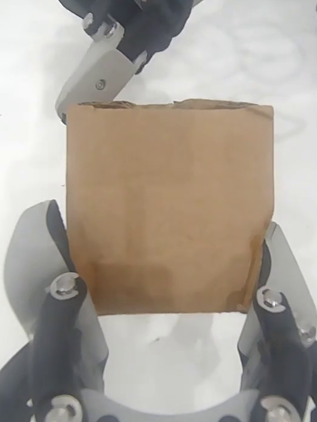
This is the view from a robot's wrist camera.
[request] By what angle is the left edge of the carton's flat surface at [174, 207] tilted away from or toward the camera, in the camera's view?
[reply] toward by 5 degrees
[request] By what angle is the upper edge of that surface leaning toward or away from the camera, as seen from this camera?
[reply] 0 degrees
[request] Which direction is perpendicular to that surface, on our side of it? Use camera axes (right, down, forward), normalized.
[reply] (0.03, 0.01, -1.00)
